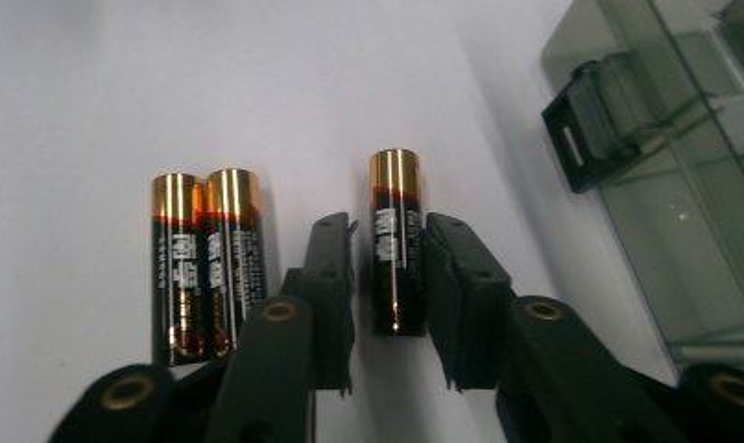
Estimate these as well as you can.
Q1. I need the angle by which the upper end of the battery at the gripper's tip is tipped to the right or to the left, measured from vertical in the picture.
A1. To the left by 2 degrees.

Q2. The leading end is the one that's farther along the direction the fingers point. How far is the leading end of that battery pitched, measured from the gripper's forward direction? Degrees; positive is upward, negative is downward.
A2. 56

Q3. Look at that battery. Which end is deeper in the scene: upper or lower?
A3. The upper end.

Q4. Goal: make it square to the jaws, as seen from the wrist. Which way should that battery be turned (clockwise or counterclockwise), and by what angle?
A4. 0 degrees.

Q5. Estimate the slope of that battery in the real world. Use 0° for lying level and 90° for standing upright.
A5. 2 degrees.

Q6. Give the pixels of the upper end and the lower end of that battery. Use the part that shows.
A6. x=394, y=148 and x=400, y=335

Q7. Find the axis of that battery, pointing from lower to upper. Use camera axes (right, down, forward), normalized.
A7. [-0.02, -0.96, 0.28]

